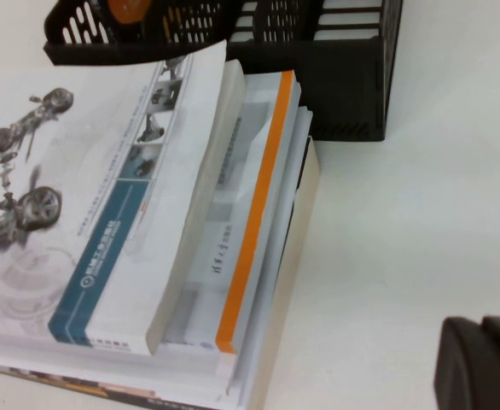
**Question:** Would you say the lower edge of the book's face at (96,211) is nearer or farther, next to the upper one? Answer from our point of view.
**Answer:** Nearer.

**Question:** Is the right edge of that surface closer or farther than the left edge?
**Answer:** Closer.

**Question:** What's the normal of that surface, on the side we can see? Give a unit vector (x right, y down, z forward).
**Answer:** [-0.24, -0.56, -0.79]

